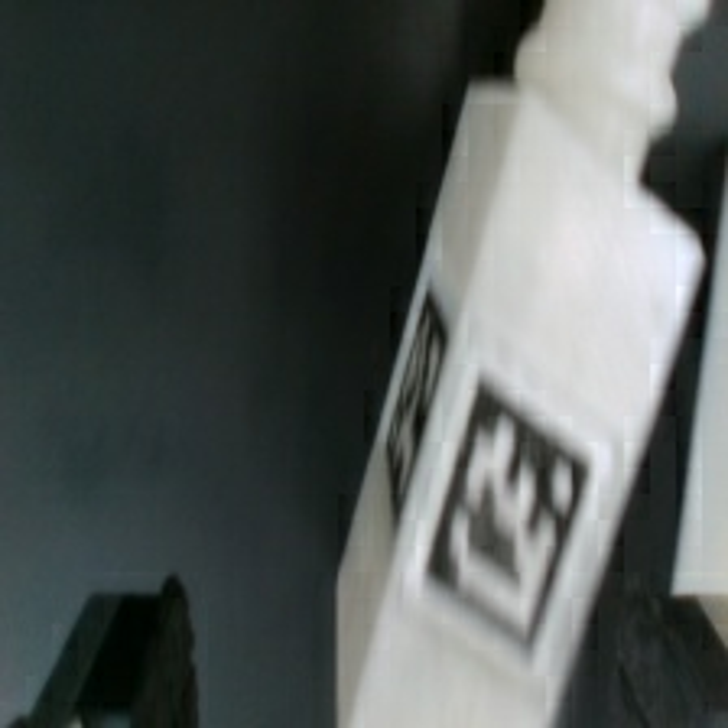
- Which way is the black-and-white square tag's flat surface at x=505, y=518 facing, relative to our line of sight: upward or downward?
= down
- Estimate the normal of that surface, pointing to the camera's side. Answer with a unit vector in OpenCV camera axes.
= [0.01, 0.22, -0.98]
